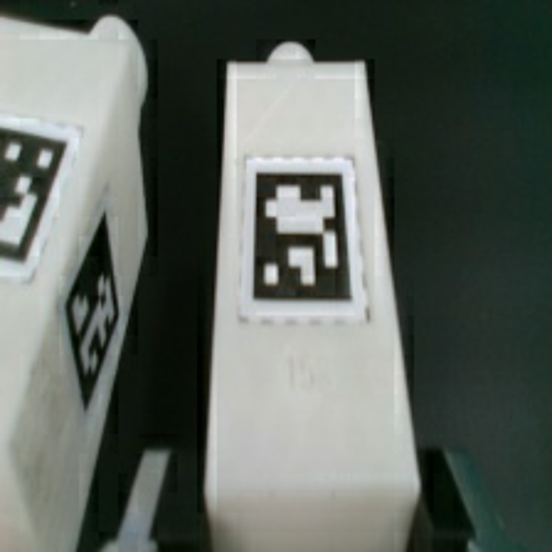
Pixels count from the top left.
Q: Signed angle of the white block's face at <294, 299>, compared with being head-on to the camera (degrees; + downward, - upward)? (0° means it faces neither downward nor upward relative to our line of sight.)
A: -34
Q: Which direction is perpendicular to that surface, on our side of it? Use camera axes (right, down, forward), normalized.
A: x=-0.02, y=-0.58, z=-0.81
